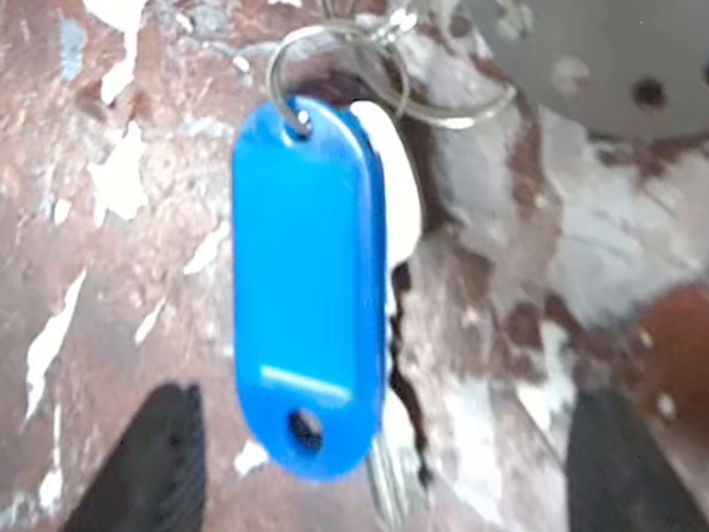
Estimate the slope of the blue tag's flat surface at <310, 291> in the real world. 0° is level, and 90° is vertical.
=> 3 deg
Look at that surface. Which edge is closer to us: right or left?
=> right
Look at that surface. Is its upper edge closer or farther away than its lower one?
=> closer
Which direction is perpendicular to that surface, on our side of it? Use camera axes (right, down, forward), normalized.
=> [-0.38, 0.36, -0.85]
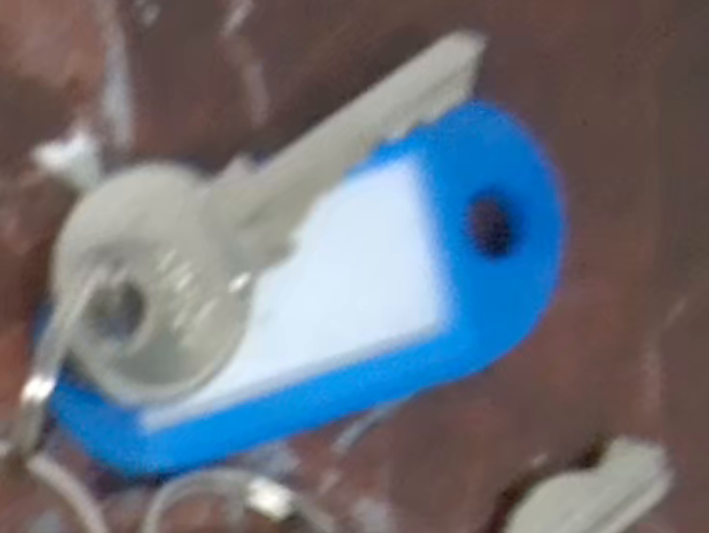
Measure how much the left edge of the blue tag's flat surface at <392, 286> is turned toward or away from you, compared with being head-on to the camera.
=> 42 deg toward
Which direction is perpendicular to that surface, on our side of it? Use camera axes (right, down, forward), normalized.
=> [0.63, -0.25, -0.74]
